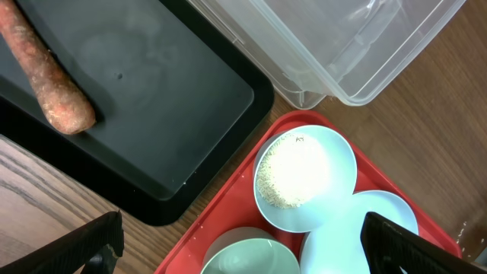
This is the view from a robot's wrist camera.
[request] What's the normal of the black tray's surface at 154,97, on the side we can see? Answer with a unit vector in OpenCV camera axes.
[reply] [0.22, 0.18, -0.96]
